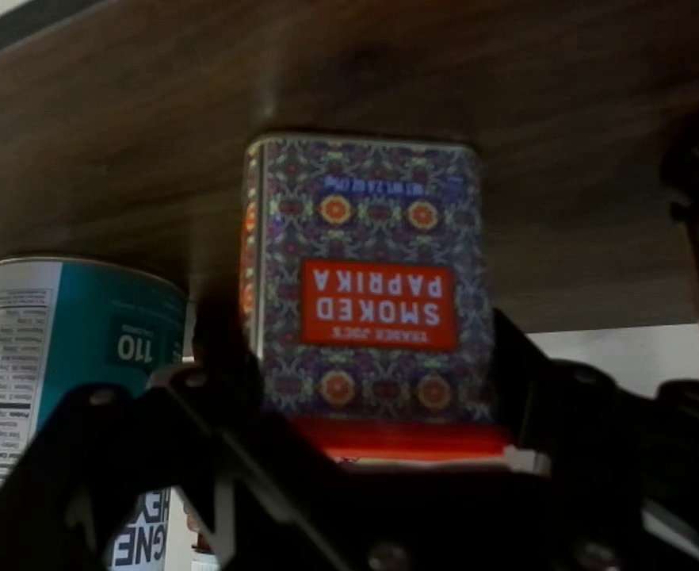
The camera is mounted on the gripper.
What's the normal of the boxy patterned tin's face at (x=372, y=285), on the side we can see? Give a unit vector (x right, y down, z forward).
x=0.26, y=-0.29, z=-0.92
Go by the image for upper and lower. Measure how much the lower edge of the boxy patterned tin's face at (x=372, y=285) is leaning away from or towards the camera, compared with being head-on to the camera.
18 degrees towards the camera
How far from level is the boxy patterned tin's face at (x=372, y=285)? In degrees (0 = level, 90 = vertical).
89 degrees
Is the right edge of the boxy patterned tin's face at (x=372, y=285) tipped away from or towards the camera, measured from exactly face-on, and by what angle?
18 degrees away from the camera
